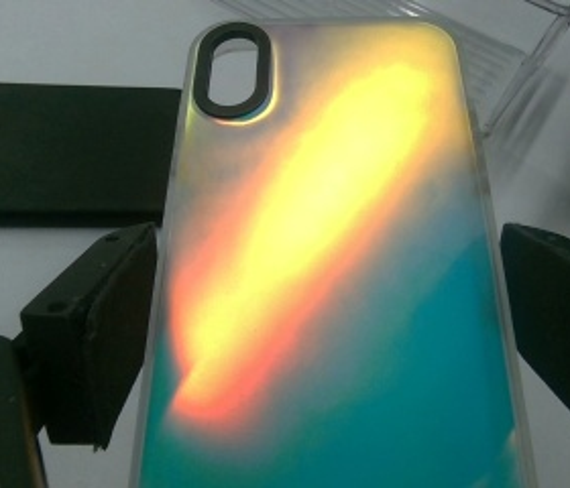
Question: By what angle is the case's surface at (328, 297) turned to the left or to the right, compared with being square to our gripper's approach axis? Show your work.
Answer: Normal (right, down, forward): [-0.02, -0.34, -0.94]
Fingers: [-0.01, -0.32, 0.95]
Result: 2° left

